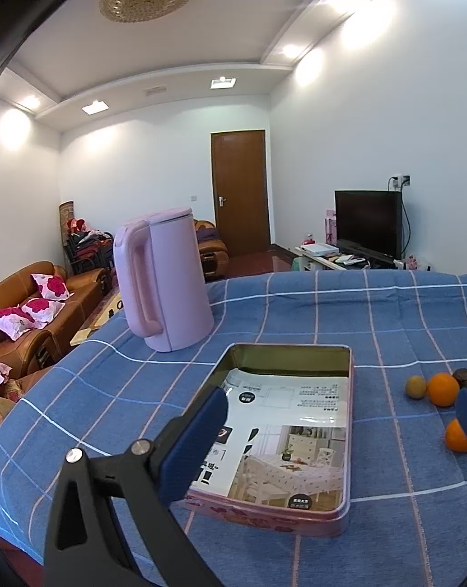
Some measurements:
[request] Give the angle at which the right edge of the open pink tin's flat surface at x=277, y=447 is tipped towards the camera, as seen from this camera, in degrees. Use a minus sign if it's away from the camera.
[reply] 11
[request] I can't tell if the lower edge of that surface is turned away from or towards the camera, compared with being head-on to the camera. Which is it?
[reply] towards
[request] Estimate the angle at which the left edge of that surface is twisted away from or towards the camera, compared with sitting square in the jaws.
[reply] 1 degree away
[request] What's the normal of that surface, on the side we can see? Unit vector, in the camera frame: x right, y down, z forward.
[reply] (-0.16, -0.93, -0.33)
